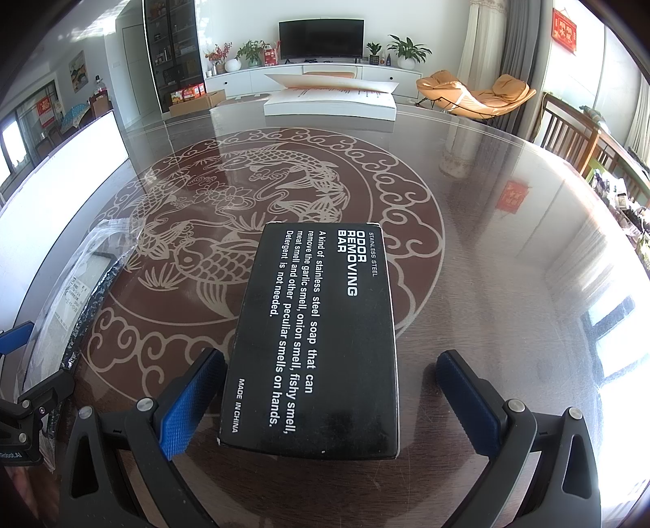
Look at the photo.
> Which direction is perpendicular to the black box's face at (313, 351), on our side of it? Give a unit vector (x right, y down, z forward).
(-0.01, -0.63, -0.78)
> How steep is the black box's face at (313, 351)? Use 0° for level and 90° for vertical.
0°.
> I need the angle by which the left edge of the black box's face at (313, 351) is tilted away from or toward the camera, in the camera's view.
Away by 3°.
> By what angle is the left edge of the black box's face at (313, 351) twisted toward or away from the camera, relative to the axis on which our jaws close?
0°.
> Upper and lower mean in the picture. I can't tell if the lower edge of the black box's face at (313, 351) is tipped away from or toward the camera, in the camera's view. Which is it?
Toward.
